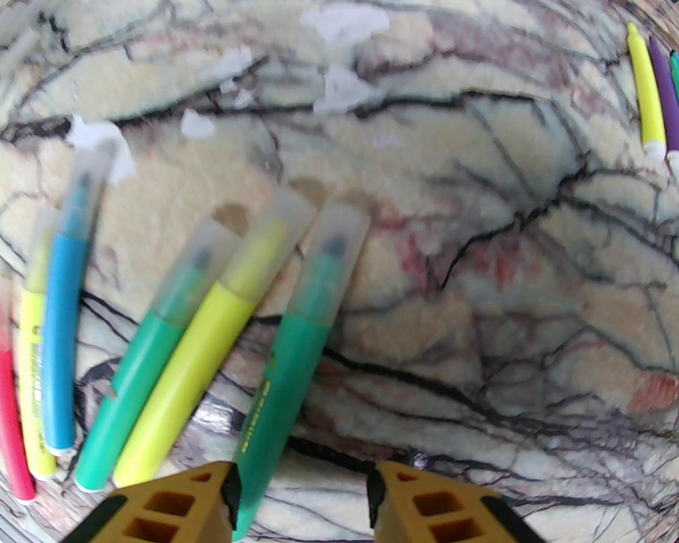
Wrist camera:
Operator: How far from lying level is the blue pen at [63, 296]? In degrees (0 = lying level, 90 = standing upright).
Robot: 3°
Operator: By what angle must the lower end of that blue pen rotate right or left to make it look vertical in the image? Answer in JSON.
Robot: {"turn": "right", "degrees": 7}
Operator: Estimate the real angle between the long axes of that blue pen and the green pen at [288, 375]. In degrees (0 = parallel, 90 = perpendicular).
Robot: 9°
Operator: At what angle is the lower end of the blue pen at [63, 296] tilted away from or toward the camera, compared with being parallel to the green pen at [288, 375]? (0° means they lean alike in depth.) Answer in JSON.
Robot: {"direction": "toward", "degrees": 4}
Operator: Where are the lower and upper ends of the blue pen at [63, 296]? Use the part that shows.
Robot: [62, 456] and [99, 137]
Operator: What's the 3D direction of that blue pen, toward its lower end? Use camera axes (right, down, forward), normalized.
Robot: x=-0.17, y=0.98, z=-0.08
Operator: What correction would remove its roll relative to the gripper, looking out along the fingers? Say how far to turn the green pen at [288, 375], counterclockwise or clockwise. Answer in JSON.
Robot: {"turn": "counterclockwise", "degrees": 22}
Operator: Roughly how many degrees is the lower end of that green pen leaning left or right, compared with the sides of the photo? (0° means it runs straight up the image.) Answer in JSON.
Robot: {"direction": "left", "degrees": 19}
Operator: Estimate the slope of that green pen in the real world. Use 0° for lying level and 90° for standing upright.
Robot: 5°
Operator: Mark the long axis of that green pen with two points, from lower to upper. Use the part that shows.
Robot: [229, 539] and [346, 203]
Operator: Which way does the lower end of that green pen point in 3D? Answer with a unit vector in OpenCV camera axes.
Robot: x=-0.31, y=0.94, z=-0.12
